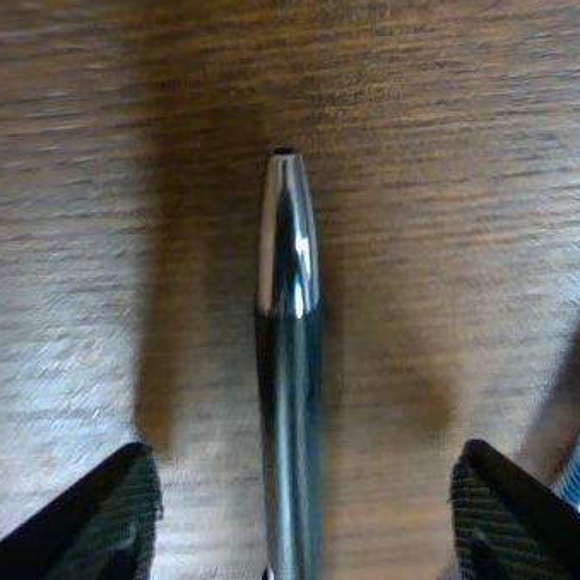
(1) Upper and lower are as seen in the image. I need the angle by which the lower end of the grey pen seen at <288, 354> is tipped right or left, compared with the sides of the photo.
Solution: 0 degrees
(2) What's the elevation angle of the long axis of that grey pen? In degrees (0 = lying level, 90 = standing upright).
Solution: 3 degrees
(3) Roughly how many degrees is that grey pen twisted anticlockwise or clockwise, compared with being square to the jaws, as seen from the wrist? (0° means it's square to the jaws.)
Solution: 1 degree clockwise
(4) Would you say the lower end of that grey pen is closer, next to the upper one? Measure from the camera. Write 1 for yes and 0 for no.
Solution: 0
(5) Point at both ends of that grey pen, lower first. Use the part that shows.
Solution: <288, 579> and <288, 149>
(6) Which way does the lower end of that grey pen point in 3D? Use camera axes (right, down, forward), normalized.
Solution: [0.00, 0.86, 0.52]
